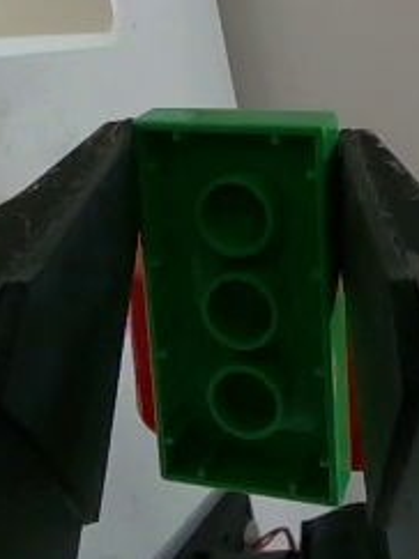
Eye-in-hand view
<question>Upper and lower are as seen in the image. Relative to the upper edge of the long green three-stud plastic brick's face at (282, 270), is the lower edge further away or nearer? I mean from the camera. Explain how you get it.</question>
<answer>Normal (right, down, forward): [-0.28, 0.36, -0.89]
Result: Further away.</answer>
